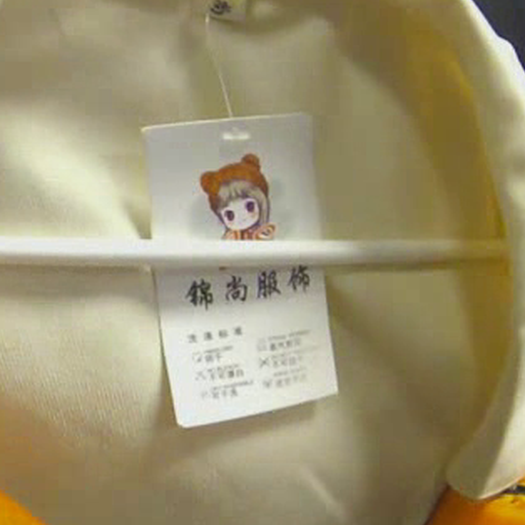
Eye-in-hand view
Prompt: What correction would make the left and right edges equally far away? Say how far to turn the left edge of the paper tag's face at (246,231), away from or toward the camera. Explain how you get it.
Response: Normal (right, down, forward): (0.35, 0.02, -0.94)
Result: Turn it 19 degrees away from the camera

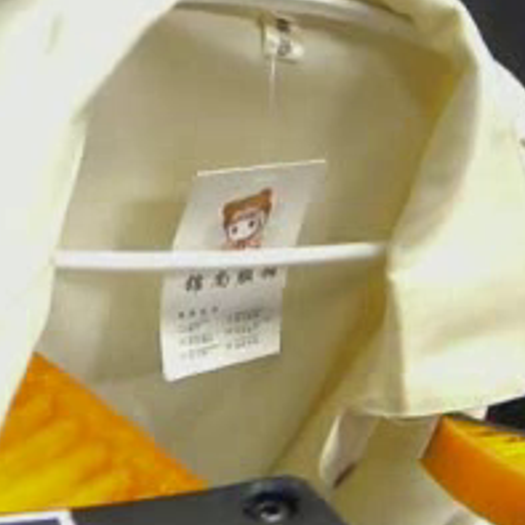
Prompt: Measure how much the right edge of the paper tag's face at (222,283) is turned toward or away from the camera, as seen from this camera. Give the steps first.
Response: Normal (right, down, forward): (0.59, 0.30, -0.75)
Result: 36 degrees away

